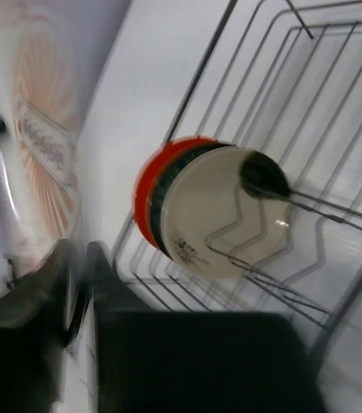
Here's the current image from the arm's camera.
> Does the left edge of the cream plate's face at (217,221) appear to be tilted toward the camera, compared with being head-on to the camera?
Yes
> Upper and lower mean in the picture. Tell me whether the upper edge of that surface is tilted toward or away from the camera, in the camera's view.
Toward the camera
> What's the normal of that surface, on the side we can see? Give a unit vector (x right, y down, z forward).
x=0.33, y=0.27, z=-0.90
